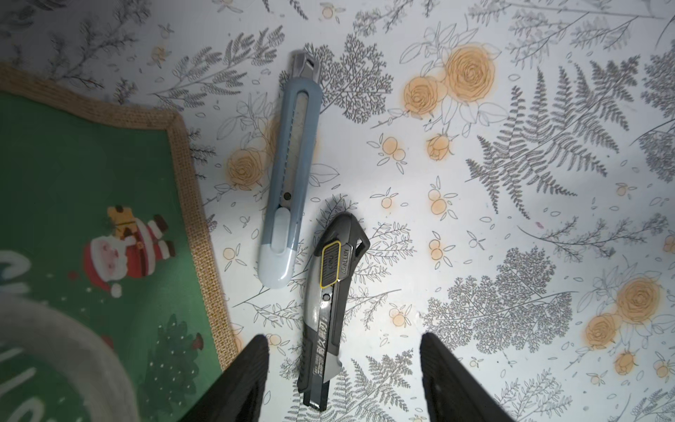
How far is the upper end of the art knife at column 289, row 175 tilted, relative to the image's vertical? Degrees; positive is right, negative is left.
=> 10
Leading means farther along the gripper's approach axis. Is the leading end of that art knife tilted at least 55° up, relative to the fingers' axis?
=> Yes.
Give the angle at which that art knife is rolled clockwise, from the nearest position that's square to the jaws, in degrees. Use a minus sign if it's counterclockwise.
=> 12
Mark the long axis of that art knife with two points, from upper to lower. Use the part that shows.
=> column 310, row 54 and column 270, row 288
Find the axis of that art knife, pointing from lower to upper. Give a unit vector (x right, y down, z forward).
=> [0.19, -0.98, -0.06]
